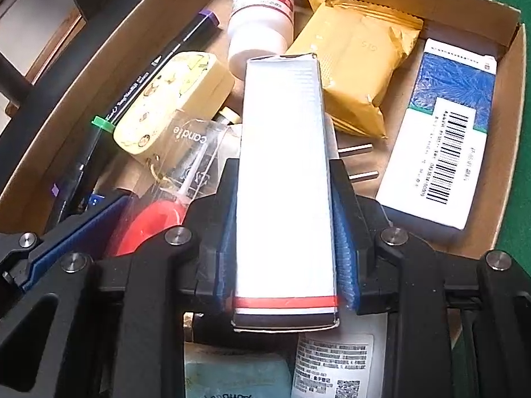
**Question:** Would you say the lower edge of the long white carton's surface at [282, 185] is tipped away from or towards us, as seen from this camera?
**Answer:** towards us

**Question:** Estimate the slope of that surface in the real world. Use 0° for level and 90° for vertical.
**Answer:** 9 degrees

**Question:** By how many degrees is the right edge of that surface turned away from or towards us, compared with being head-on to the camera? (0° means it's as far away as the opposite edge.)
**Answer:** towards us by 2 degrees

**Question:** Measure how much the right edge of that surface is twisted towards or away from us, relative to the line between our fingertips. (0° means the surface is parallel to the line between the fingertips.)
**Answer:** towards us by 3 degrees

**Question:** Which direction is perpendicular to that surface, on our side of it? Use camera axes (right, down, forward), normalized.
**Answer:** (-0.08, -0.33, -0.94)

